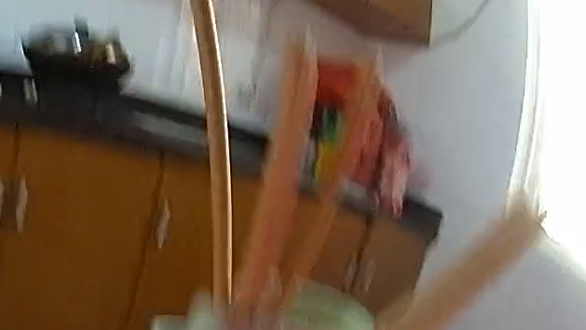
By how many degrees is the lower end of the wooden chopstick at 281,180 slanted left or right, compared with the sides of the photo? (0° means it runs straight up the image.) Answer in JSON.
{"direction": "left", "degrees": 13}
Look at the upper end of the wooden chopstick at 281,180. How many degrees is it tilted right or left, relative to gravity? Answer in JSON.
{"direction": "left", "degrees": 2}
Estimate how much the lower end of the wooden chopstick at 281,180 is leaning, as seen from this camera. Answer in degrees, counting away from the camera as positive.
34
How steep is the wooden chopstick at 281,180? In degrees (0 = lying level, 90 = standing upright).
61 degrees.
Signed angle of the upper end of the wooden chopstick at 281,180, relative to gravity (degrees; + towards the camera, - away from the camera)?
29
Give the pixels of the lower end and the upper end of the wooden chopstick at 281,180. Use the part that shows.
244,314 and 305,44
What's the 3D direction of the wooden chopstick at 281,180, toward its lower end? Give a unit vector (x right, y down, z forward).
x=-0.25, y=0.82, z=0.51
